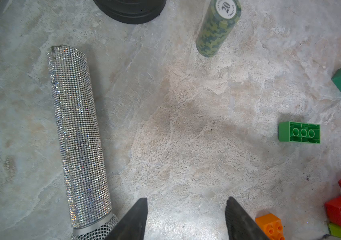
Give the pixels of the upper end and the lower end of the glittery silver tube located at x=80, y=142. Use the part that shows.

x=65, y=45 and x=95, y=238

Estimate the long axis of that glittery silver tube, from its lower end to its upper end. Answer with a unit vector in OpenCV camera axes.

(-0.21, -0.97, 0.14)

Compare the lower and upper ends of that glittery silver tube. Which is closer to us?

the lower end

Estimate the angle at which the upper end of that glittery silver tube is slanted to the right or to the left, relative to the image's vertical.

9° to the left

